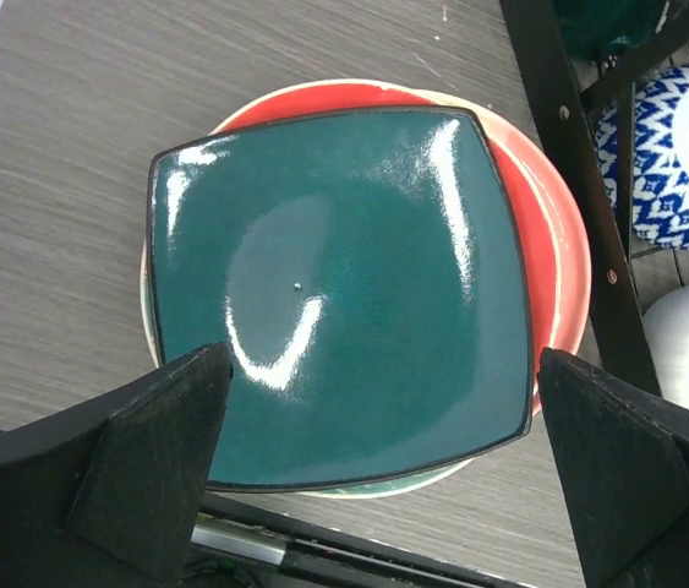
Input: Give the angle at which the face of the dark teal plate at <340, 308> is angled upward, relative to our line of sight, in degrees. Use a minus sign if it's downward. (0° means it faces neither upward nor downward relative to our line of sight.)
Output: 1
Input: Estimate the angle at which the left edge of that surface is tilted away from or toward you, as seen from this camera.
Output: away by 5 deg
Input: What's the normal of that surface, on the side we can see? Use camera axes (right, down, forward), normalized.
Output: x=-0.08, y=-0.04, z=-1.00
